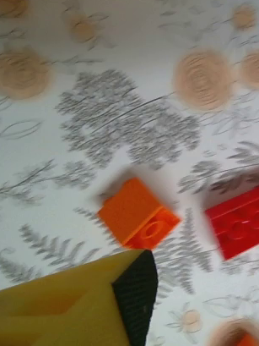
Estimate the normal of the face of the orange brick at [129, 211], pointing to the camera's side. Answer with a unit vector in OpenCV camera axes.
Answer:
x=-0.53, y=-0.40, z=-0.75
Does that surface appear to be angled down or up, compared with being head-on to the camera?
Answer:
Up
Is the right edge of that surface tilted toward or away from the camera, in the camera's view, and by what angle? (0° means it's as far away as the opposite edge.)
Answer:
Toward by 34 degrees
